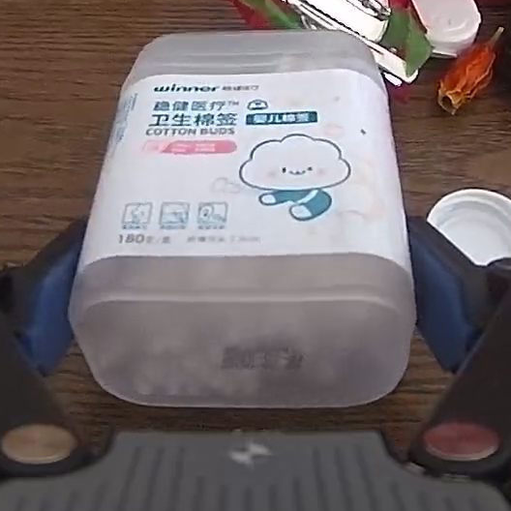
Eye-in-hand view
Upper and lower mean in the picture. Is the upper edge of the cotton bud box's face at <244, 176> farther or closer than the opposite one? Farther
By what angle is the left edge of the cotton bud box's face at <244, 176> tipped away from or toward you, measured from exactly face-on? Away from me by 7°
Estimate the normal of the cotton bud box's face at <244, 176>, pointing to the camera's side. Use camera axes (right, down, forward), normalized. (-0.07, -0.65, -0.76)
